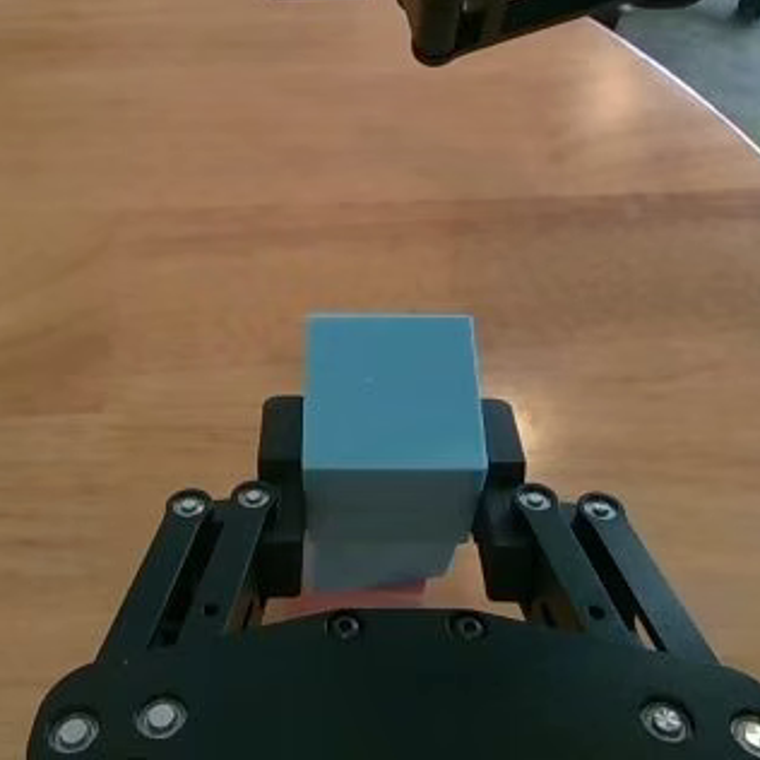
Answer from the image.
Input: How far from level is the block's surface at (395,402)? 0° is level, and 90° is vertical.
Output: 3 degrees
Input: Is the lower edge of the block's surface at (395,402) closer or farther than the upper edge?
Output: closer
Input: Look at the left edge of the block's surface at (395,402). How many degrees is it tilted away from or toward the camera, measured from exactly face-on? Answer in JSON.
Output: {"direction": "toward", "degrees": 4}
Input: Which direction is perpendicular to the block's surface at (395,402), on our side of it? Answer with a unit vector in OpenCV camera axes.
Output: [0.05, -0.54, -0.84]
